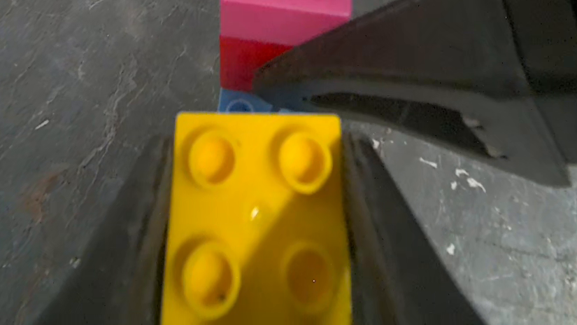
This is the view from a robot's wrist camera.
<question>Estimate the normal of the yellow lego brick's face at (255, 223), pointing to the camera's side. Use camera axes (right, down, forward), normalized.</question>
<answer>(0.11, -0.15, -0.98)</answer>
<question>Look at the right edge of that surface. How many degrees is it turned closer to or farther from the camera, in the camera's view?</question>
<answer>3 deg farther from the camera.</answer>
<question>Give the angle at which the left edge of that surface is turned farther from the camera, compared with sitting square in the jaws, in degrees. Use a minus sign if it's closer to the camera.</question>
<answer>-3</answer>
